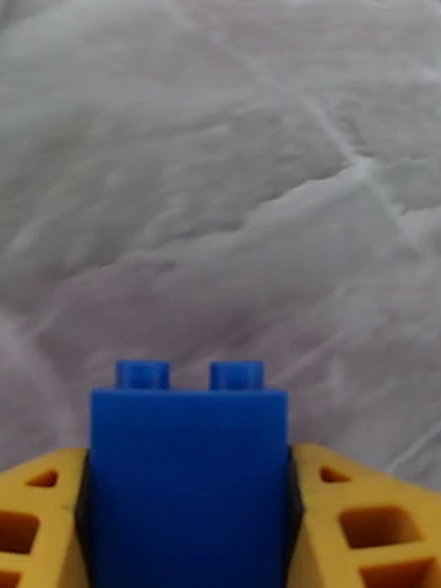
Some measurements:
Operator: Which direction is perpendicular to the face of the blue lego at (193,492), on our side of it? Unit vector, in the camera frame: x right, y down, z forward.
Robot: (0.03, -0.17, -0.98)
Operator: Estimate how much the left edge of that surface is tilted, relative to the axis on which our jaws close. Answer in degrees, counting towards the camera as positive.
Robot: -1
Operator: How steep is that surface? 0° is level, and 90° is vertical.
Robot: 5 degrees
